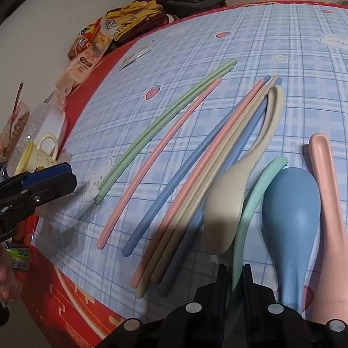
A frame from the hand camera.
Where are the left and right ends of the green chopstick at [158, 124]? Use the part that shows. [93, 202] and [237, 60]
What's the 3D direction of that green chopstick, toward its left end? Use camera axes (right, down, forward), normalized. x=-0.69, y=0.72, z=0.08
